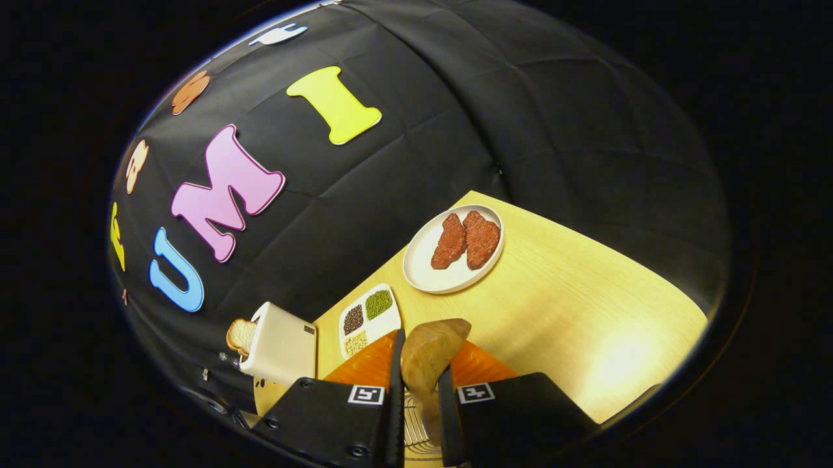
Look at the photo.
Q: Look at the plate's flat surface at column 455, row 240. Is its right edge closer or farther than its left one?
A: Closer
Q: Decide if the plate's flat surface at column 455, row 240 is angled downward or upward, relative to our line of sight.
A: Up
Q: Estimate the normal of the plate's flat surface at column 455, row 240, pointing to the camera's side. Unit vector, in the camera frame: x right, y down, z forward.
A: (-0.66, -0.55, -0.52)
